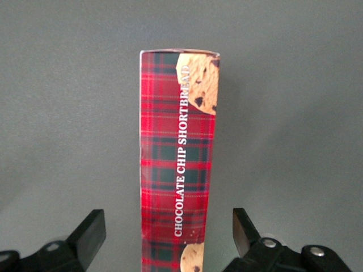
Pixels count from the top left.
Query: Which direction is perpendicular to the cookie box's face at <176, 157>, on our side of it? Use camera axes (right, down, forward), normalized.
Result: [-0.01, 0.17, -0.99]
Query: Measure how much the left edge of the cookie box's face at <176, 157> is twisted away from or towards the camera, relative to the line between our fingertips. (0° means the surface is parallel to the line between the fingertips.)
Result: 0°
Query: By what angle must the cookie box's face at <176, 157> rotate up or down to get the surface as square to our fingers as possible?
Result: turn it 1° up
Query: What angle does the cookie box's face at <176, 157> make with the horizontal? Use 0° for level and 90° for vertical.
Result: 2°
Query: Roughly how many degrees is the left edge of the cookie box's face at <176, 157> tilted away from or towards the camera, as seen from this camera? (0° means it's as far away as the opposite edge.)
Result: 2° away
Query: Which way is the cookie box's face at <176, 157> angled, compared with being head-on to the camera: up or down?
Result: down
